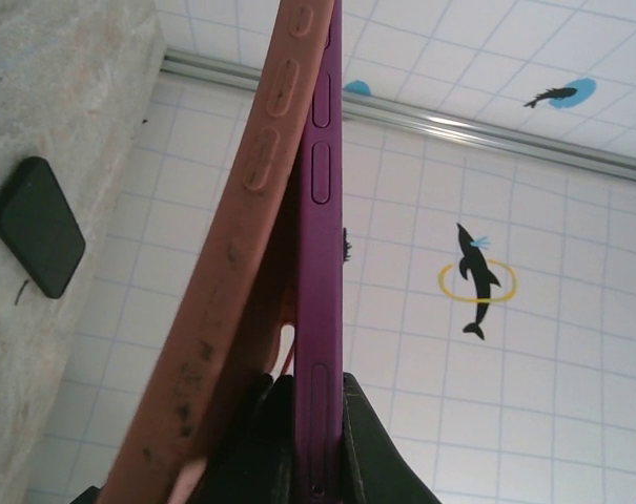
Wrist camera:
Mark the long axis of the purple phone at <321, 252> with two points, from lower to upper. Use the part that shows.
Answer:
<312, 503> and <329, 0>
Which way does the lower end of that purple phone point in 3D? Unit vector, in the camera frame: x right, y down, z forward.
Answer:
(-0.04, 0.97, -0.23)
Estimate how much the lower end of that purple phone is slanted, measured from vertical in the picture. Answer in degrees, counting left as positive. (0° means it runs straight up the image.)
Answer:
2
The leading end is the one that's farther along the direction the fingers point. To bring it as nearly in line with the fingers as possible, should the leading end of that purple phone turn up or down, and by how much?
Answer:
turn it down by 50 degrees
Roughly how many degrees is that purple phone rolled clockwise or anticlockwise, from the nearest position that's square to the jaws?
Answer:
clockwise by 4 degrees
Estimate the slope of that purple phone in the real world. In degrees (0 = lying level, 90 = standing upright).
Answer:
8 degrees
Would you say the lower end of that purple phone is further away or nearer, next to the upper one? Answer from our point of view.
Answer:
nearer
